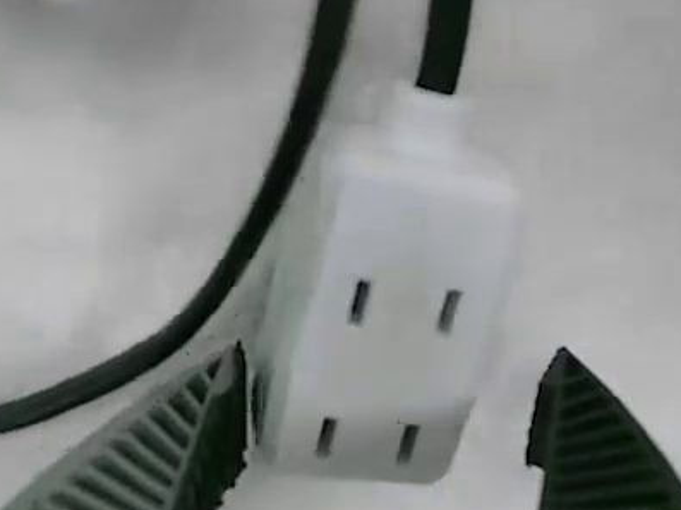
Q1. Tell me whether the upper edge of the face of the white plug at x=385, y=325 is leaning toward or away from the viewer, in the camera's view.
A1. Toward the viewer.

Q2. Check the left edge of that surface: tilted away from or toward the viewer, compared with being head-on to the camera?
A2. Toward the viewer.

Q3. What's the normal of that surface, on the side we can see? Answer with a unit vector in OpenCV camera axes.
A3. [0.17, 0.42, -0.89]

